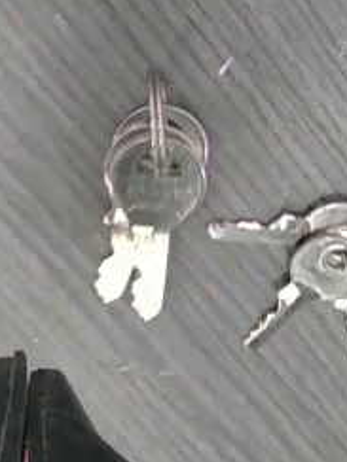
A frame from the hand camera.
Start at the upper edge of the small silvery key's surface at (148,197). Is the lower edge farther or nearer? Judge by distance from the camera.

farther

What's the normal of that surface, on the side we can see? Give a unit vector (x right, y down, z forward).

x=0.01, y=0.38, z=-0.92

